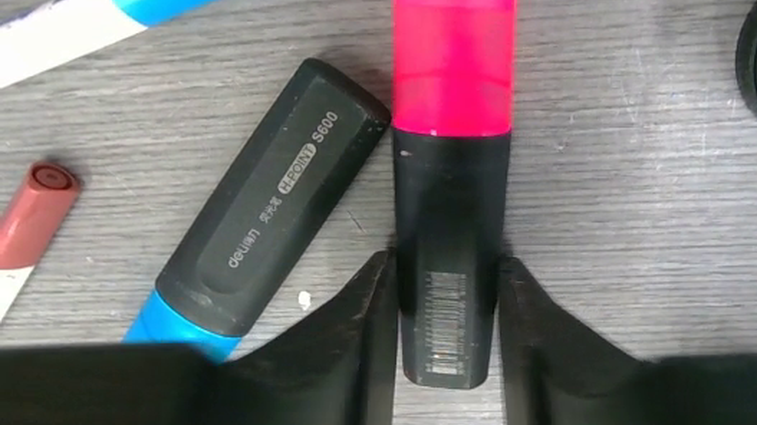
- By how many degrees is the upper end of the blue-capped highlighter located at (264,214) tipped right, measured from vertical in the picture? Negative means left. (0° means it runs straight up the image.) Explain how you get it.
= Ends: upper (357,84); lower (161,360)
Result: 35
